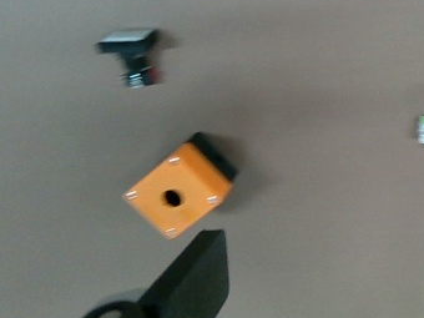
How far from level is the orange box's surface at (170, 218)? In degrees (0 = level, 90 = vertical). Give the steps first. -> Normal (right, down, forward): (-0.35, 0.45, -0.82)
Up: (-0.32, 0.45, -0.83)
Result: 2 deg
